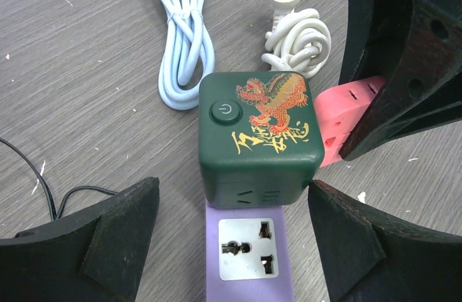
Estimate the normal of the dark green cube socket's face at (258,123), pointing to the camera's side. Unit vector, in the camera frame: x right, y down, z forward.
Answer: (0.01, -0.46, -0.89)
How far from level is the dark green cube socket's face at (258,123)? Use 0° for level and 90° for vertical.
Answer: 5 degrees
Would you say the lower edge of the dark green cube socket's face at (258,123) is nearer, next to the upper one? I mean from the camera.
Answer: yep
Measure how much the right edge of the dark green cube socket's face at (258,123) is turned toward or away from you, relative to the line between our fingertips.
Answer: away from me by 2 degrees
